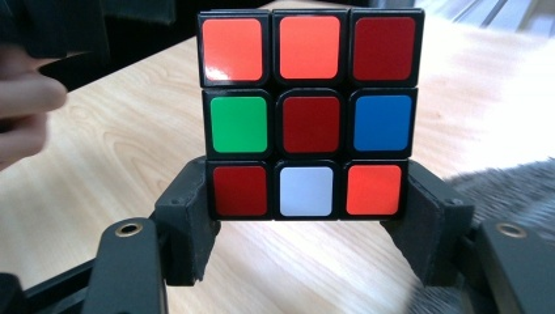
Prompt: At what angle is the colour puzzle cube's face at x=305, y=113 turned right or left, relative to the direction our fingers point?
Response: 3° left.

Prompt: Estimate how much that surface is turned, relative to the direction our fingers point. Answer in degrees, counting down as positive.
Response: -5

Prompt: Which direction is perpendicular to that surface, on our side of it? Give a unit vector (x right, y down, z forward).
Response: (-0.04, 0.23, -0.97)

